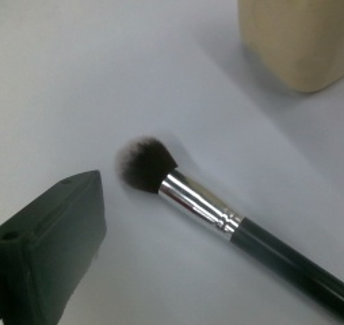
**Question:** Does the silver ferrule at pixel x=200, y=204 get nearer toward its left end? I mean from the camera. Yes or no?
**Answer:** No

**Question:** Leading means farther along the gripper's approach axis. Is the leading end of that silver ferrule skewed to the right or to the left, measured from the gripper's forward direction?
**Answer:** Left

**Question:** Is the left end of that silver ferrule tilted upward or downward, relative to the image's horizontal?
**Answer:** Up

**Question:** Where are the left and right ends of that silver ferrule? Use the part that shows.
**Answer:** x=164, y=179 and x=236, y=229

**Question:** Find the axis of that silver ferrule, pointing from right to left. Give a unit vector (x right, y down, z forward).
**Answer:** (-0.78, -0.53, 0.33)

